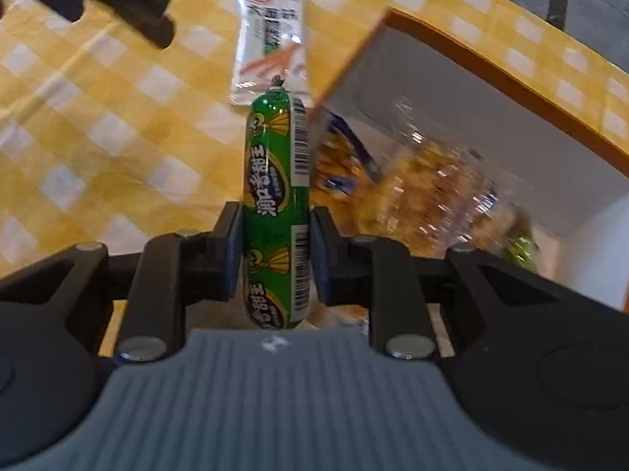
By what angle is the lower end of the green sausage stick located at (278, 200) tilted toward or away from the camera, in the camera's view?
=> 6° away from the camera
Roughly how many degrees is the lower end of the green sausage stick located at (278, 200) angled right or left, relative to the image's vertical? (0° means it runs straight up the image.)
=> 1° left
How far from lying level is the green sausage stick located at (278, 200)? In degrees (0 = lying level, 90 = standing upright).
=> 26°
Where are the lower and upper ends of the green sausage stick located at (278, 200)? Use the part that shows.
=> (275, 329) and (281, 70)
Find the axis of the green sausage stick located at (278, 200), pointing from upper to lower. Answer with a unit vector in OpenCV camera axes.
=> [-0.02, 0.99, 0.17]
